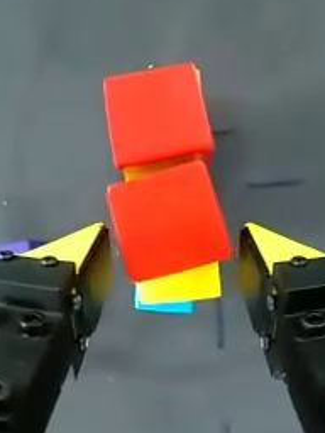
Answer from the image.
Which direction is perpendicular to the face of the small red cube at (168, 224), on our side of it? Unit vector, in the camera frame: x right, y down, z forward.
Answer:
x=-0.10, y=-0.04, z=-0.99
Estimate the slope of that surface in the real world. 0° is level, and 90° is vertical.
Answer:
2 deg
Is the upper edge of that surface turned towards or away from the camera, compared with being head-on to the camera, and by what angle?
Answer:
1 deg away from the camera
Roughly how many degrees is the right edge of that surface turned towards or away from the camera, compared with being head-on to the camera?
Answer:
5 deg towards the camera
